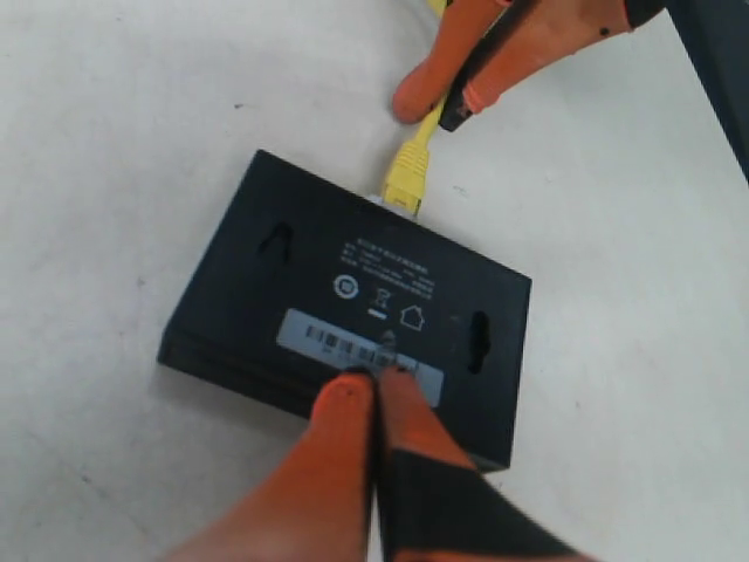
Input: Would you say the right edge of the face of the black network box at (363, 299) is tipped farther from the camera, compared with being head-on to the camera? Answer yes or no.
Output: yes
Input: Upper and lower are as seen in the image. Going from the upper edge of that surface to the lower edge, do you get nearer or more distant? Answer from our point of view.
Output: nearer
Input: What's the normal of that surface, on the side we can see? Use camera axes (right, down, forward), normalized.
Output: x=0.39, y=-0.39, z=-0.84
